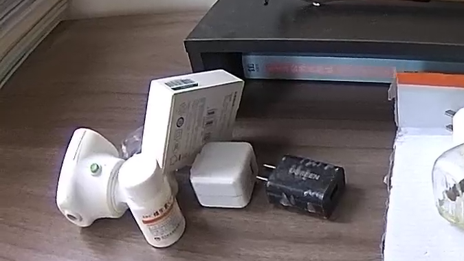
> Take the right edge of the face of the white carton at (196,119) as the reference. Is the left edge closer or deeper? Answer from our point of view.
Closer.
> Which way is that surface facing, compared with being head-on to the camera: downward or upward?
Downward.
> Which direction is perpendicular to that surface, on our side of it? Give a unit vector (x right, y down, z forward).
(0.73, 0.38, -0.56)
